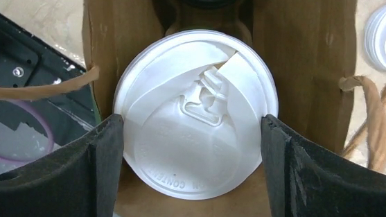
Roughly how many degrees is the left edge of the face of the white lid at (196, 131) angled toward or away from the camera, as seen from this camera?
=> Away from the camera by 1°
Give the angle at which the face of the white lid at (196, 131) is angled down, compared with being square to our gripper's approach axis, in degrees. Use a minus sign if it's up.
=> -37
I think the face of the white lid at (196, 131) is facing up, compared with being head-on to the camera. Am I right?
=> No
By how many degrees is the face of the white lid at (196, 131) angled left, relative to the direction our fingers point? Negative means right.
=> 1
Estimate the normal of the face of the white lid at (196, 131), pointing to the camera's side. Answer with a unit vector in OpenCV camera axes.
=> x=-0.03, y=0.31, z=-0.95
